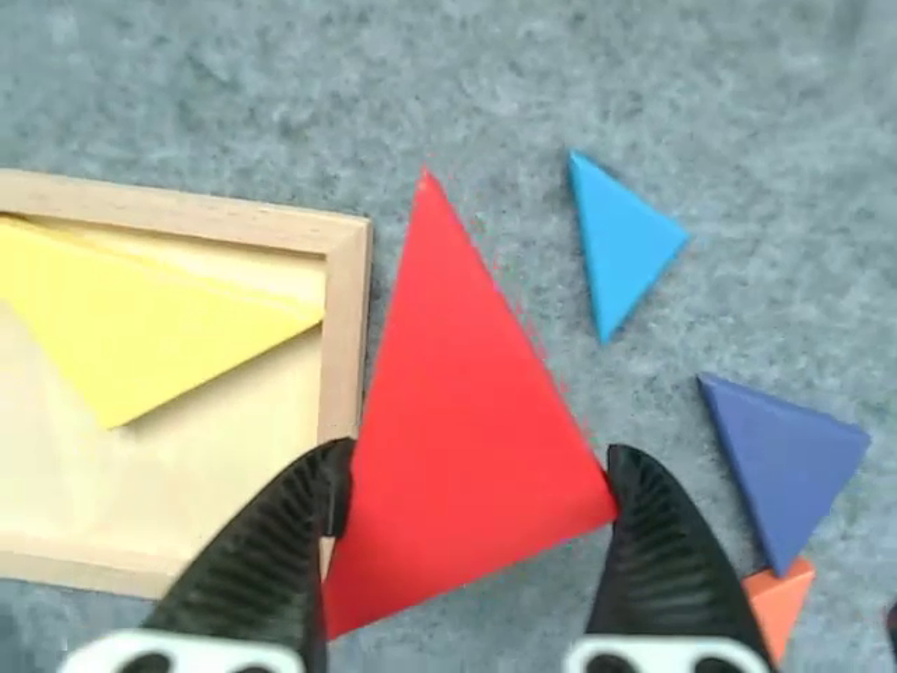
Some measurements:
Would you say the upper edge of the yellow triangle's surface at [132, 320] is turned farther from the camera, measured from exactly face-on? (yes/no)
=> no
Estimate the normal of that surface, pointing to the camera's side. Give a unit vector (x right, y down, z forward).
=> (-0.07, 0.28, -0.96)
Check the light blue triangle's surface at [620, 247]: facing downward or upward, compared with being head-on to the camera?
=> downward
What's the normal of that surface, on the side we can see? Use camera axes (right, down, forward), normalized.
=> (-0.12, 0.30, -0.95)
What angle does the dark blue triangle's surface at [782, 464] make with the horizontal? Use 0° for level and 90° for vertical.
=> 2°
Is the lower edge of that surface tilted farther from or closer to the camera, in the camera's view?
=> farther from the camera
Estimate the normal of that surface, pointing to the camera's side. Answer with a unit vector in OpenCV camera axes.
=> (-0.08, 0.31, -0.95)
